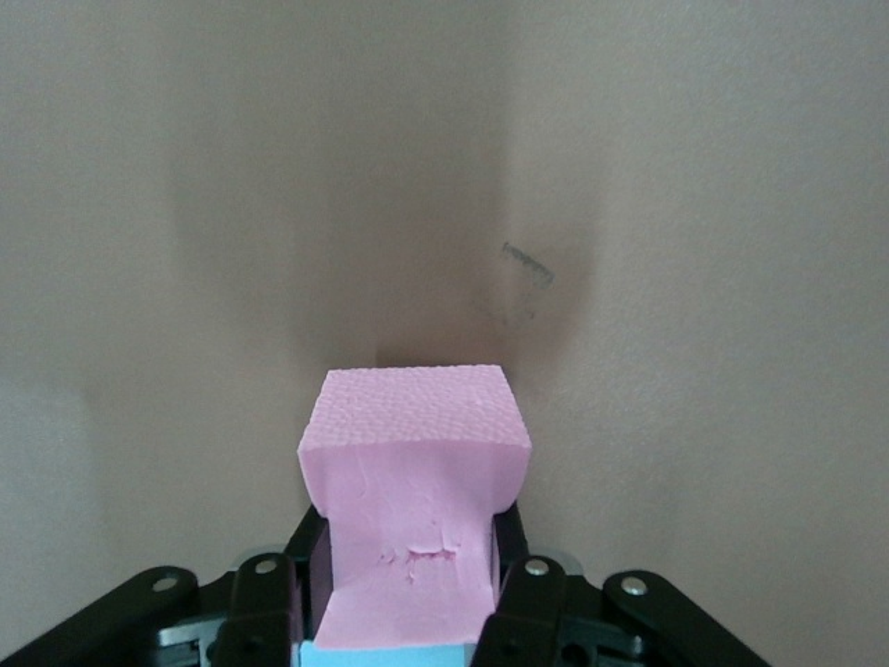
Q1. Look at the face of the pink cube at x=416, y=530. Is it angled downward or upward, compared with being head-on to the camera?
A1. Downward

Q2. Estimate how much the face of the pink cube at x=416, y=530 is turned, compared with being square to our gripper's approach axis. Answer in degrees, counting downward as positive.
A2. 8

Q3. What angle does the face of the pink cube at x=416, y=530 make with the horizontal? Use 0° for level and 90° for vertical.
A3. 11 degrees

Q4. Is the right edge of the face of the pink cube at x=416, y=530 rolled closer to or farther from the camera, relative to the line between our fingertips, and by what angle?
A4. 2 degrees farther from the camera

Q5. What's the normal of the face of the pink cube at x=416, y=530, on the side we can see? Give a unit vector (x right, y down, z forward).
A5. x=0.03, y=0.21, z=-0.98

